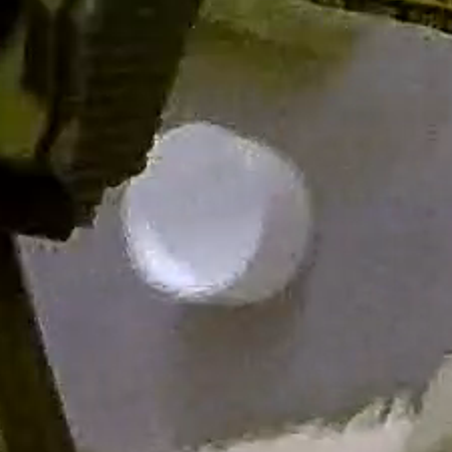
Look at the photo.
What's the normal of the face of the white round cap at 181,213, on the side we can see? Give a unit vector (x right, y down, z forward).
x=-0.66, y=-0.12, z=-0.74
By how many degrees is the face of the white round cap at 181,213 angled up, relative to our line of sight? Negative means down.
11
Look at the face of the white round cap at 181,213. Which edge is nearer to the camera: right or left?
right
